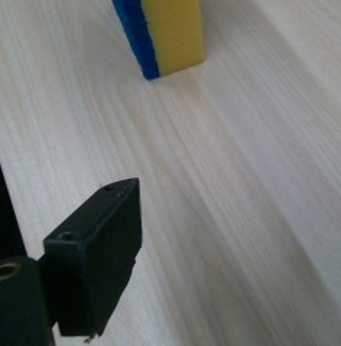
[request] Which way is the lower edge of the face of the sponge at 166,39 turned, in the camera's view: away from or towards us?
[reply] away
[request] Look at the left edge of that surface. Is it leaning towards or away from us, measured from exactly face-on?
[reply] towards
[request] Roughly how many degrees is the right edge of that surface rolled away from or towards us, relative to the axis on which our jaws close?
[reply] 23 deg away
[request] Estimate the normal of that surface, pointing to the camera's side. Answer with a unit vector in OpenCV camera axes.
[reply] (0.31, 0.84, -0.44)
